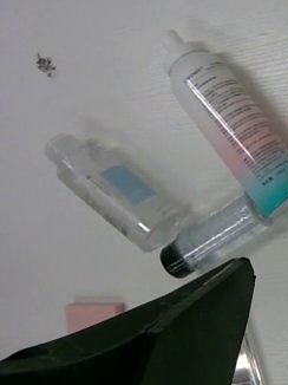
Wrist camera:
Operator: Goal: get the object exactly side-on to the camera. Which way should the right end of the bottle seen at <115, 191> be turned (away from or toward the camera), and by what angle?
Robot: Turn it 28° away from the camera
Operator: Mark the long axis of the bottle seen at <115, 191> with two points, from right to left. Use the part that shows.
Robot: <169, 241> and <55, 137>
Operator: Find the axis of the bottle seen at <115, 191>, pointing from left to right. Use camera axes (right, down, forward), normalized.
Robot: [0.64, 0.63, -0.43]
